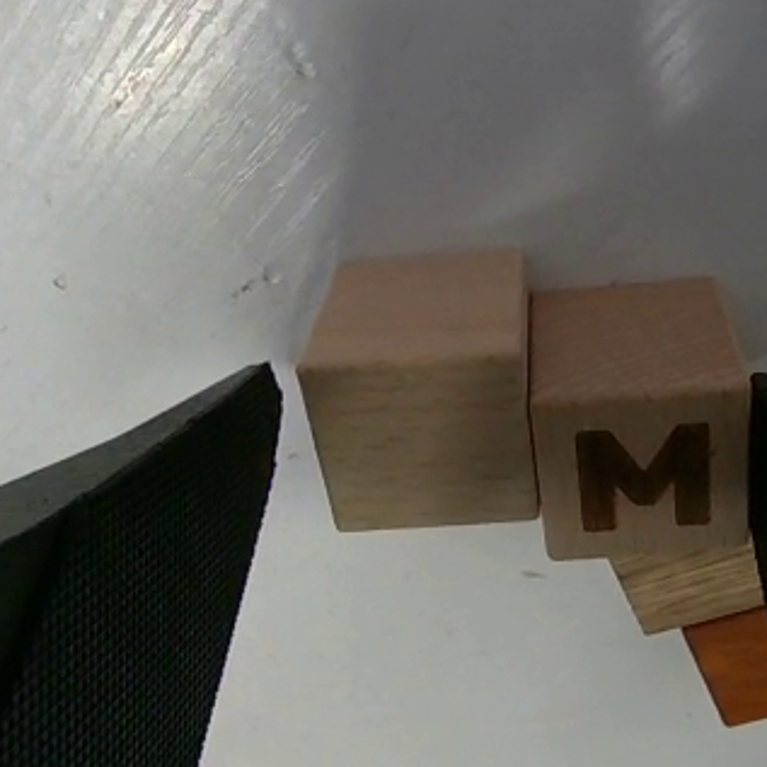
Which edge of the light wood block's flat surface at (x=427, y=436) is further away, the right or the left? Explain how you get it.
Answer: Normal (right, down, forward): x=-0.20, y=0.56, z=-0.80
Result: the left edge
